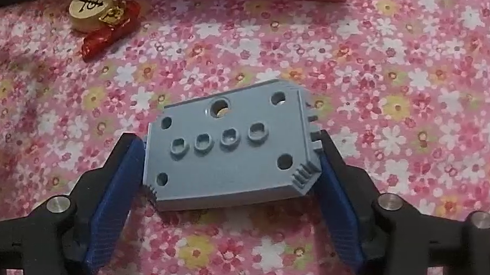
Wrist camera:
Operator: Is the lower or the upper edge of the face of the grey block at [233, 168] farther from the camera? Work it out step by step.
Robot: Normal (right, down, forward): x=-0.29, y=-0.39, z=-0.87
Result: the upper edge
